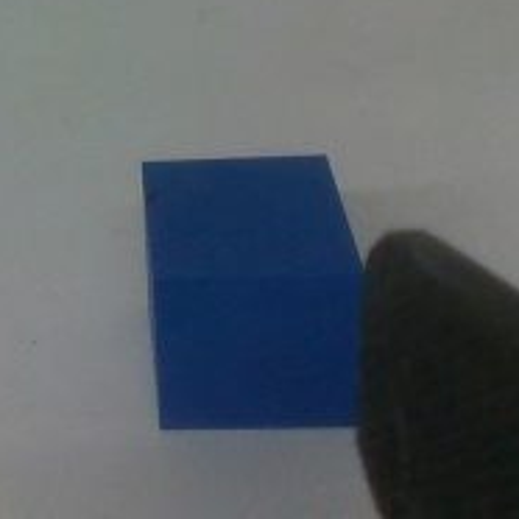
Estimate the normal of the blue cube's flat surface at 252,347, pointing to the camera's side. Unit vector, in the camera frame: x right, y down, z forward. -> (0.08, 0.68, -0.73)
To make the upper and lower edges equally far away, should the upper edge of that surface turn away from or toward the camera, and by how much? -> turn it 47 degrees away from the camera
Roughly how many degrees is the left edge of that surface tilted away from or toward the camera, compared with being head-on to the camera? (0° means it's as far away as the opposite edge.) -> 6 degrees toward
